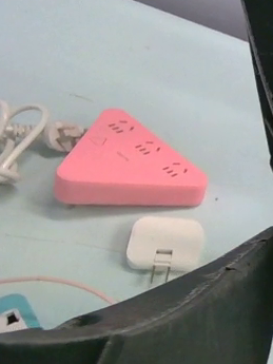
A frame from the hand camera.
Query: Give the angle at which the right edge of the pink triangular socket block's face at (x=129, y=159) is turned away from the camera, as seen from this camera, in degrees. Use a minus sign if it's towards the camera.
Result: 10
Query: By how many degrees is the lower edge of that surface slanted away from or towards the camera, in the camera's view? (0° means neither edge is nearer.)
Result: towards by 50°
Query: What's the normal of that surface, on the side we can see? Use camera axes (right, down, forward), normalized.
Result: (0.11, -0.73, -0.67)
